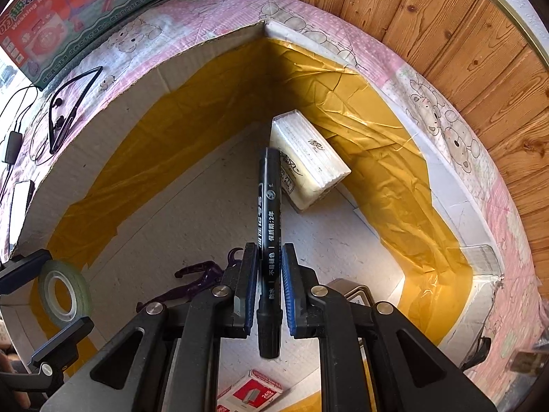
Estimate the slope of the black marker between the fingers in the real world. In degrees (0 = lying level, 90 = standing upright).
1 deg
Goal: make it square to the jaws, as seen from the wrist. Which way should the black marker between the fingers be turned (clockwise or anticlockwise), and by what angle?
turn it 1 deg clockwise
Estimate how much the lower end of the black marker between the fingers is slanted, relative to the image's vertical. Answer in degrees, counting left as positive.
-1
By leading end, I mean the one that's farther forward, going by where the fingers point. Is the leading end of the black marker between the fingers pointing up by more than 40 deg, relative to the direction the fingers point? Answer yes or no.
yes
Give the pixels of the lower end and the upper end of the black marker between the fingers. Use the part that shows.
(271, 359) and (268, 147)
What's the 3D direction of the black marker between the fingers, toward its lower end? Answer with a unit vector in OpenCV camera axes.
[0.02, 0.98, -0.18]
